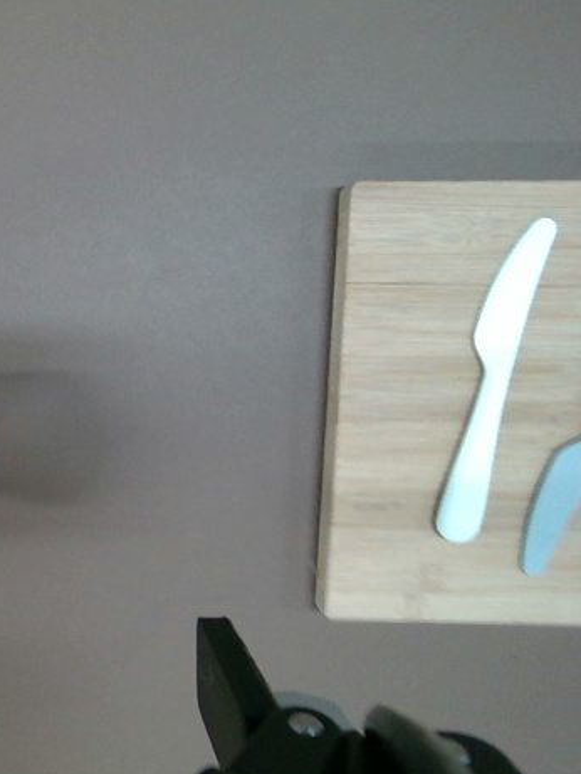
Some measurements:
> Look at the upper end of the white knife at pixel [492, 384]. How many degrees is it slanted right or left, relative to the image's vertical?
13° right
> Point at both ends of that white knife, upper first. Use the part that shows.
[531, 218] and [454, 542]
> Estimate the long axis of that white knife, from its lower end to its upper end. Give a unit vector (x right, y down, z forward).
(0.19, -0.98, -0.03)
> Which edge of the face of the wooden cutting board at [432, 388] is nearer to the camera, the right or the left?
The left edge
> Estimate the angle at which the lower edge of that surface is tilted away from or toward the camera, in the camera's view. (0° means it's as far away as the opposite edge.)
8° away from the camera
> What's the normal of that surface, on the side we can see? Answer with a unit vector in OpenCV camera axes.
(0.31, 0.12, -0.94)
